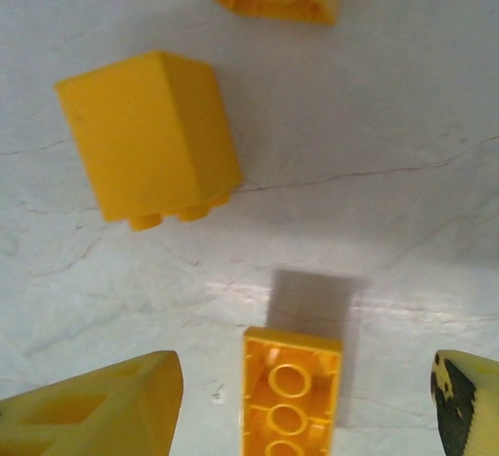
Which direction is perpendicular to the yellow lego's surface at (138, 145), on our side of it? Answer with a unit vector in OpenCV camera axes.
x=-0.32, y=0.30, z=-0.90

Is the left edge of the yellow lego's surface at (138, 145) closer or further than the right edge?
further

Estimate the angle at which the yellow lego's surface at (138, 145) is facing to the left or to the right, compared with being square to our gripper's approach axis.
11° to the left

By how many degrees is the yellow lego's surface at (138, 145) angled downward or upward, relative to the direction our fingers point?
8° upward

